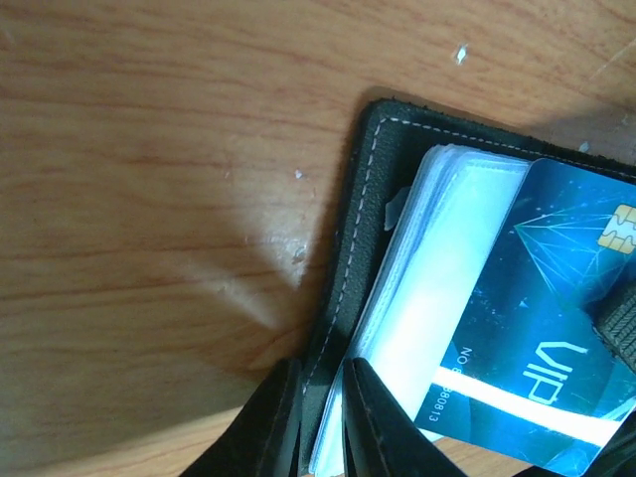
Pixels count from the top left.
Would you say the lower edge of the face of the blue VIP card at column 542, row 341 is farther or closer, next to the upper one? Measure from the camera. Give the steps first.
Normal (right, down, forward): x=-0.06, y=0.29, z=-0.96
Result: Farther
